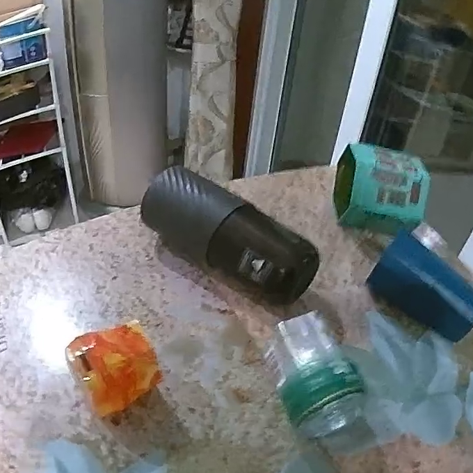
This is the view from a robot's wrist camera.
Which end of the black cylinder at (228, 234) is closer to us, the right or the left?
right
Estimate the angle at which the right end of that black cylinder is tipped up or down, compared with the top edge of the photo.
down by 32°
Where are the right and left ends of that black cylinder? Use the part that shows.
(307, 287) and (147, 187)
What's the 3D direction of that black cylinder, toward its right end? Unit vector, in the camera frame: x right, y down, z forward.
x=0.78, y=0.51, z=-0.37
